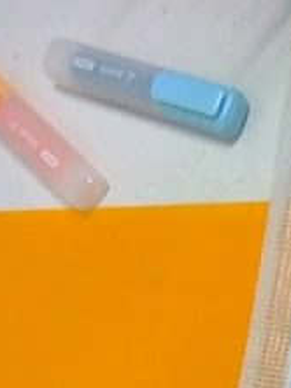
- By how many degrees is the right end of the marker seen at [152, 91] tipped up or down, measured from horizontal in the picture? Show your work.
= Ends: right [246, 121]; left [44, 57]
Result: down by 18°
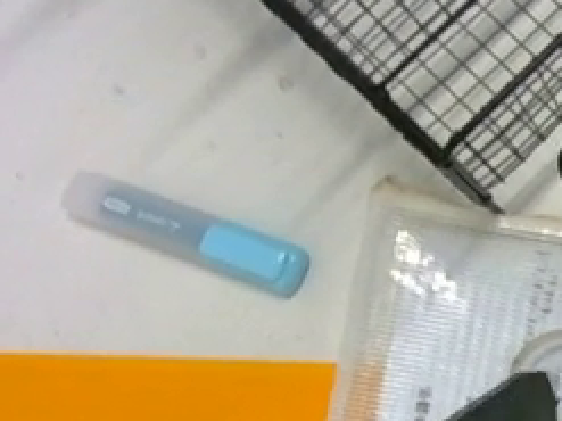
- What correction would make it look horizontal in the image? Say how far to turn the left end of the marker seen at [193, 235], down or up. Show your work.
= Ends: left [66, 191]; right [305, 275]
Result: turn it down by 19°
